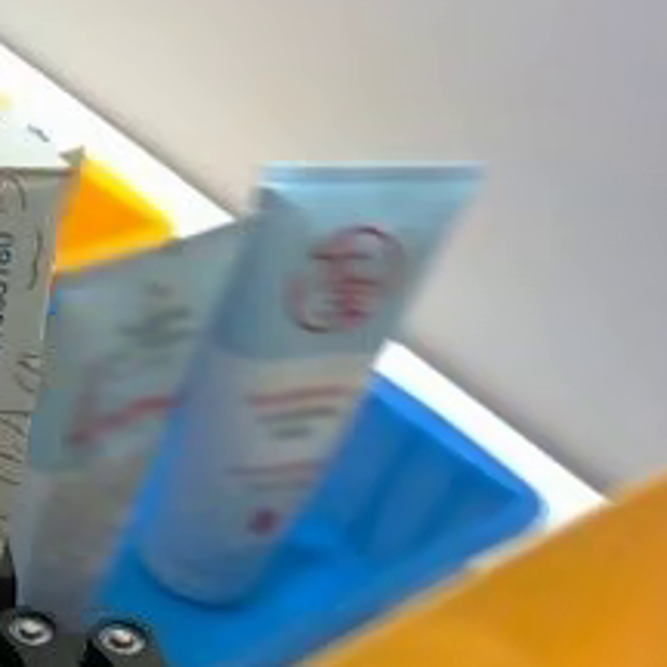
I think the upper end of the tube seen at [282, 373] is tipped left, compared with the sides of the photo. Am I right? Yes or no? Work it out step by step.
Ends: upper [389, 137]; lower [181, 594]
Result: no
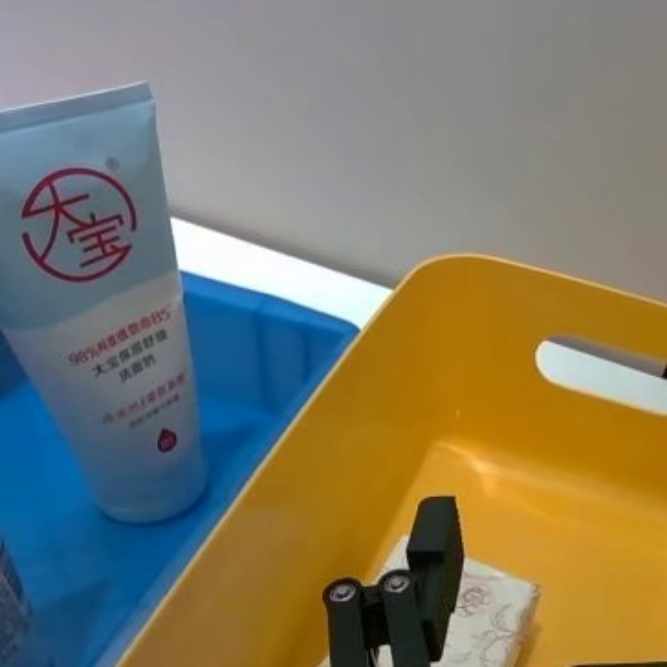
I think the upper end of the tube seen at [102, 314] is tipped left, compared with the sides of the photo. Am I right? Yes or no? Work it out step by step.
Ends: upper [48, 75]; lower [147, 523]
Result: yes
